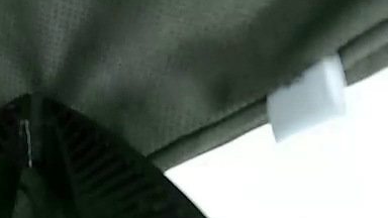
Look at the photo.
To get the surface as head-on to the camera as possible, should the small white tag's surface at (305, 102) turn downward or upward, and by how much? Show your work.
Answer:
Normal (right, down, forward): (-0.33, -0.06, -0.94)
Result: turn it 4 deg downward
